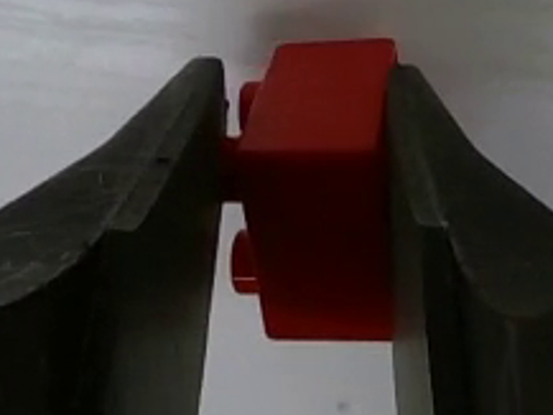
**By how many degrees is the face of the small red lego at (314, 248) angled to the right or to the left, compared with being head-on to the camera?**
8° to the left.

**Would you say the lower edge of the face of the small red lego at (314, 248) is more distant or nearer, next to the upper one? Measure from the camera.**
More distant.

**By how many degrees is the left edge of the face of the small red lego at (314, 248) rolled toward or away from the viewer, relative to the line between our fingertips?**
4° away from the viewer.

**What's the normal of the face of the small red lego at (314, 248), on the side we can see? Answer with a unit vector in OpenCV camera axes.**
(-0.14, 0.57, -0.81)

